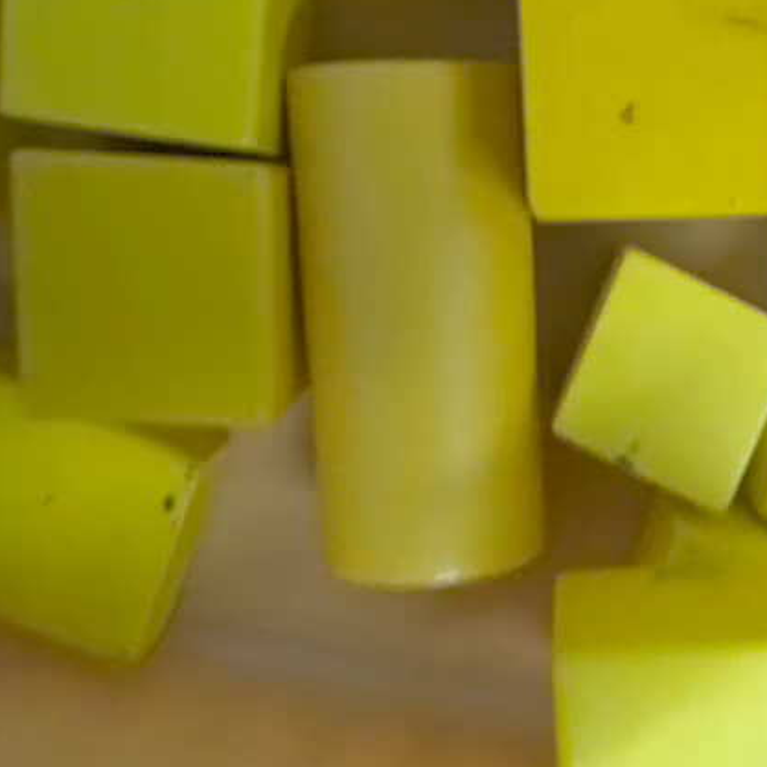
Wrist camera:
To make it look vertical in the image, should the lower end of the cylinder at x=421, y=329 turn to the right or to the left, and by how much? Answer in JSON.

{"turn": "left", "degrees": 6}

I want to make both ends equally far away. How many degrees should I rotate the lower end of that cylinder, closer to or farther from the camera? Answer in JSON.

{"turn": "closer", "degrees": 5}

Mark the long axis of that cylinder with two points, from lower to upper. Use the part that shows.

x=447, y=586 and x=394, y=60

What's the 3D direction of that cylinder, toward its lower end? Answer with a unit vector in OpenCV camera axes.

x=0.10, y=0.99, z=0.12

